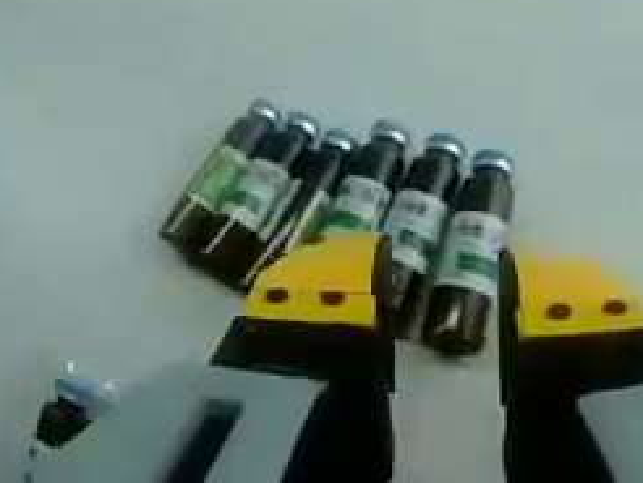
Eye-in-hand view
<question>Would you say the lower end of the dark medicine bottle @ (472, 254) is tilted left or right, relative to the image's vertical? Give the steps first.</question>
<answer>Ends: lower (447, 354); upper (497, 151)
Result: left</answer>
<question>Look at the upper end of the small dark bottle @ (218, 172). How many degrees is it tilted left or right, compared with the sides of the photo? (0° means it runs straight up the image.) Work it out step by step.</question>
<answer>Ends: upper (268, 102); lower (170, 243)
Result: 35 degrees right</answer>
